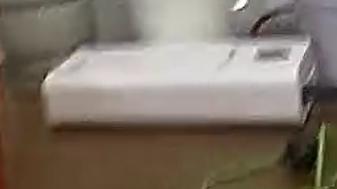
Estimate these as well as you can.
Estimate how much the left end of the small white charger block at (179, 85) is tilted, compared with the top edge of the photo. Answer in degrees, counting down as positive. 2
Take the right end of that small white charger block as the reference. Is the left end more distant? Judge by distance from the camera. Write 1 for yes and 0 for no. 1
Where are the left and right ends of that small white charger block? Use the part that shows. (41, 90) and (315, 82)
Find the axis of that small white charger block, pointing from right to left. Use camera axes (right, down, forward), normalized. [-0.95, 0.05, 0.30]
